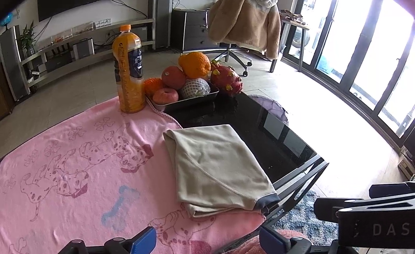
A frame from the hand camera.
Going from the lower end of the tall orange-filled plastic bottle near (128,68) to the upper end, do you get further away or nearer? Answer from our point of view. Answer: nearer
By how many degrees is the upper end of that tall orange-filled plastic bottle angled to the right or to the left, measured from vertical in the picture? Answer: left by 5 degrees
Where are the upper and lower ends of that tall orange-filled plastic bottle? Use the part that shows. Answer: (126,24) and (133,112)
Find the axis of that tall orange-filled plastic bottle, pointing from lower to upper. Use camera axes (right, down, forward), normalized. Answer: x=0.10, y=-0.80, z=-0.58
